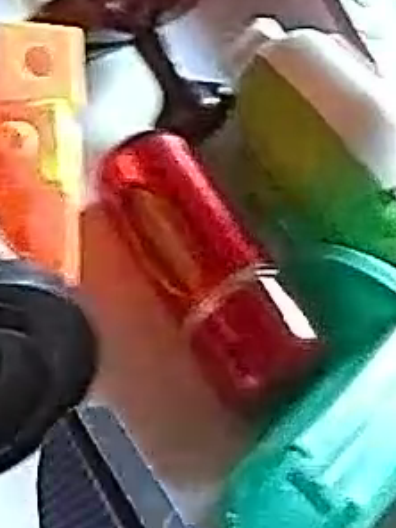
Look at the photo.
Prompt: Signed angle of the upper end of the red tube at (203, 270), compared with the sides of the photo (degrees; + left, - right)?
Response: 32

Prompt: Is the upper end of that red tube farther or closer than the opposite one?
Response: Farther

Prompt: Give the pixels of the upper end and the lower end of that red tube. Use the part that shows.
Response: (121, 143) and (281, 398)

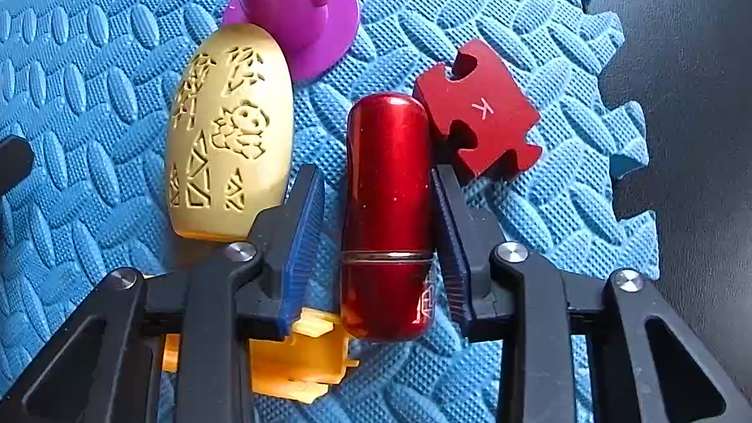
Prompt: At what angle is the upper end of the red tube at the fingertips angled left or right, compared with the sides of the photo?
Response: Right by 1 degree

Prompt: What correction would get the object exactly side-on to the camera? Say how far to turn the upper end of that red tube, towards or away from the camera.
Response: Turn it towards the camera by 4 degrees

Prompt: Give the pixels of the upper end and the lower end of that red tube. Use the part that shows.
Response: (388, 92) and (385, 341)

